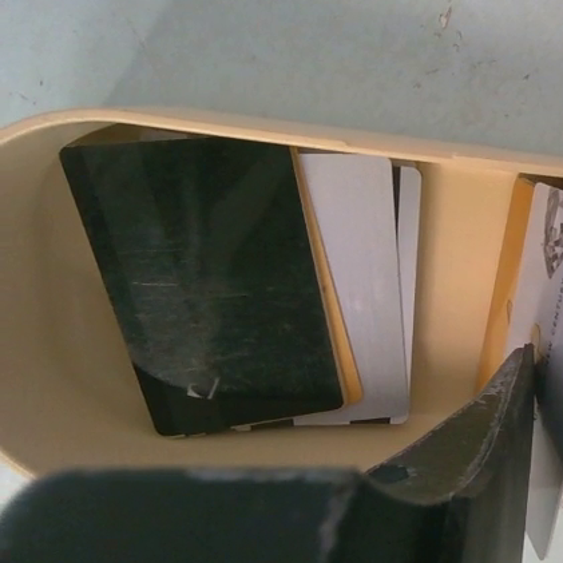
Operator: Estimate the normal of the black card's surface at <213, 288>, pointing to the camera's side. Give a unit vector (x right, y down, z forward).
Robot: (-0.08, 0.30, -0.95)
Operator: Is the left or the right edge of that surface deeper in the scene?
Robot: the left edge
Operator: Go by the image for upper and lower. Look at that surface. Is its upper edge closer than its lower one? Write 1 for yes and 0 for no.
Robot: 1
